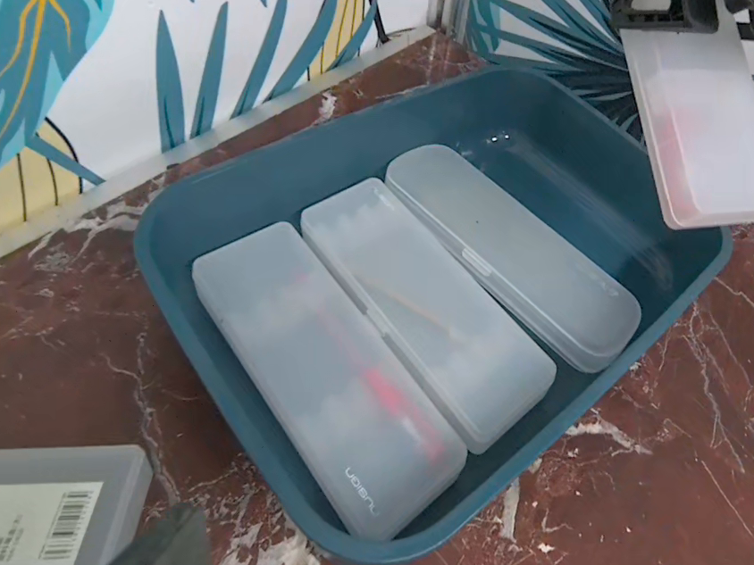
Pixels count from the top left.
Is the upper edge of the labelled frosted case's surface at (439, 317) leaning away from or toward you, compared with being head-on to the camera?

away

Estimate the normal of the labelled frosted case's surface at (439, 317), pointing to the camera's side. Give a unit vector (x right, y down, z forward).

(0.03, -0.60, -0.80)

